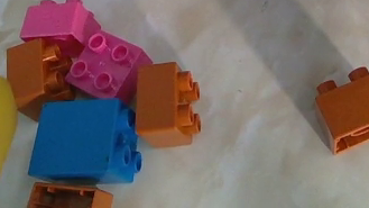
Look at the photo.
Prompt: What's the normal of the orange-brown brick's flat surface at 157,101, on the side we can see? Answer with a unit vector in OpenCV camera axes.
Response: x=-0.28, y=-0.28, z=-0.92

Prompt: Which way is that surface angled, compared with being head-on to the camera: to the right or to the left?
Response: left

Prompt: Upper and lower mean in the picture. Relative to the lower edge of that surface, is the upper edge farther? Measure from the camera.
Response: yes

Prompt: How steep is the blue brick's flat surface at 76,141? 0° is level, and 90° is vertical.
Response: 0°

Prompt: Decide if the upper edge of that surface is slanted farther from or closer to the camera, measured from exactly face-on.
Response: farther

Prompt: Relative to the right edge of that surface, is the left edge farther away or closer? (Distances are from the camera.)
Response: farther away

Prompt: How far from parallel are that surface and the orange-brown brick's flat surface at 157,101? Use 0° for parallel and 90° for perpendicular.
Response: 1°

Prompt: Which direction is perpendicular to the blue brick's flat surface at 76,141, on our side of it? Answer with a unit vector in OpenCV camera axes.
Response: x=-0.26, y=-0.28, z=-0.92

